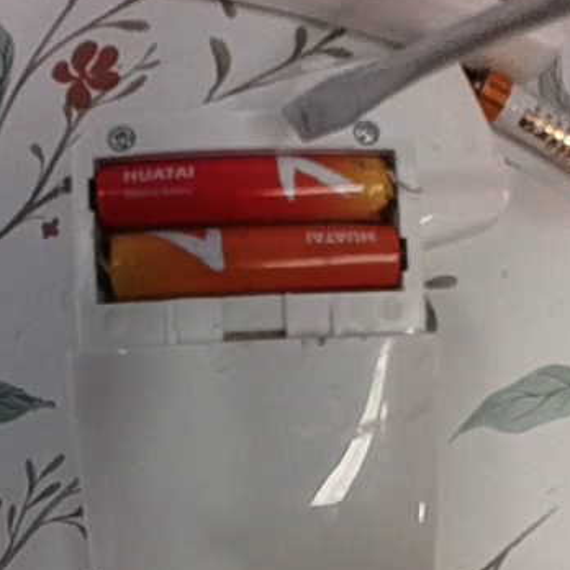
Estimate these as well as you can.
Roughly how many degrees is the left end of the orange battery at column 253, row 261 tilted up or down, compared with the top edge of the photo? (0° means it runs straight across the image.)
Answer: Down by 2°
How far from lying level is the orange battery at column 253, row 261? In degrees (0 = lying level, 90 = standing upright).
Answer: 3°
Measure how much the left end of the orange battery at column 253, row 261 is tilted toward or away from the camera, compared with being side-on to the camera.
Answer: Toward by 4°
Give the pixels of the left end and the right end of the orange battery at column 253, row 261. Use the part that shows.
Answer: column 105, row 270 and column 402, row 259
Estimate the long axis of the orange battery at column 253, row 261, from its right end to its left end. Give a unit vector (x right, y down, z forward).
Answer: [-0.99, 0.03, -0.12]
